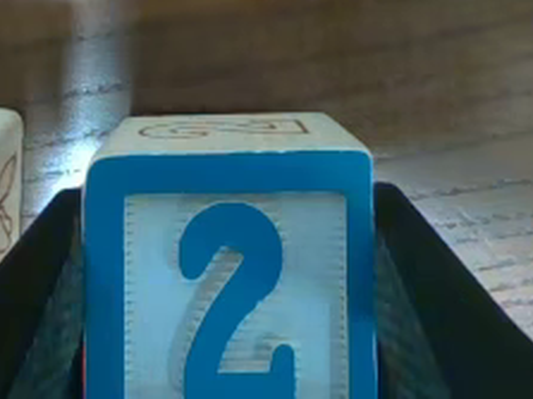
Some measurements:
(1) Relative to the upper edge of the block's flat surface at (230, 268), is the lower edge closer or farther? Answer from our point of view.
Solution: farther
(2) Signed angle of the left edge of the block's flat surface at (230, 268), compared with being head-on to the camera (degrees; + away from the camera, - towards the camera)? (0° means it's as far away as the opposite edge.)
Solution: 0
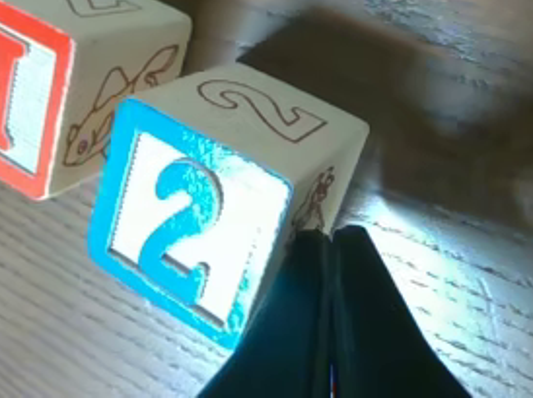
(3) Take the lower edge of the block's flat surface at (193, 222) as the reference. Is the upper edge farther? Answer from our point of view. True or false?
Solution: false
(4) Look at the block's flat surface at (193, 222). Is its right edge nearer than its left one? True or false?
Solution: true
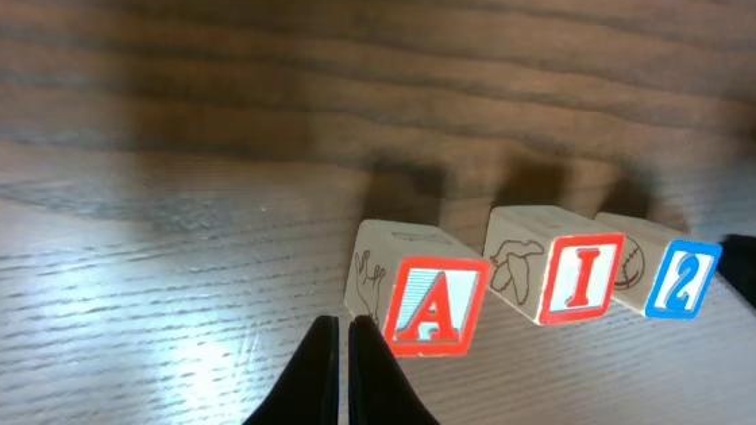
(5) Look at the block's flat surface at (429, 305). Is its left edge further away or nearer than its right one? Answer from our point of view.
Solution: nearer
